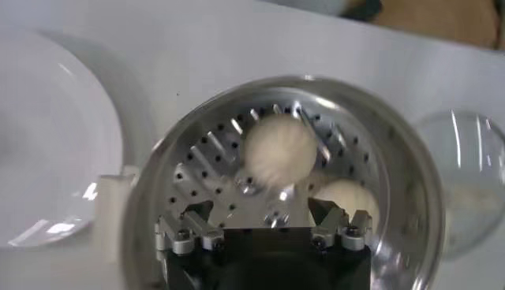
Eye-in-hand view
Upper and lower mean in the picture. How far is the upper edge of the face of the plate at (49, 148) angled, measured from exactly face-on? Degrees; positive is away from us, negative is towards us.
-12
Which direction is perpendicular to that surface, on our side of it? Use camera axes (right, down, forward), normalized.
x=0.10, y=0.17, z=-0.98
